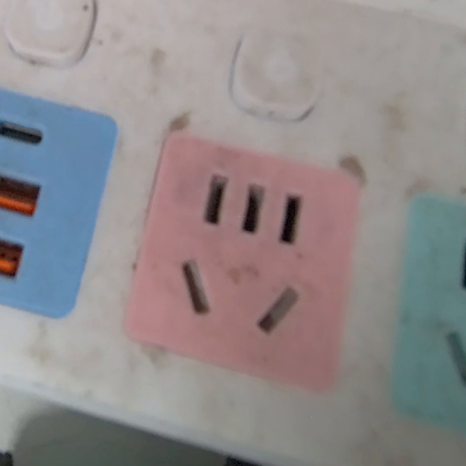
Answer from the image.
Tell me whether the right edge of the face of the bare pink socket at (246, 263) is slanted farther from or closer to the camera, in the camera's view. farther from the camera
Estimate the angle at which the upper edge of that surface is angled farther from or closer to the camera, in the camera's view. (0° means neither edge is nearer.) 8 degrees farther from the camera
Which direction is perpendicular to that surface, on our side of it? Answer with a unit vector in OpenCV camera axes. x=0.21, y=-0.18, z=-0.96
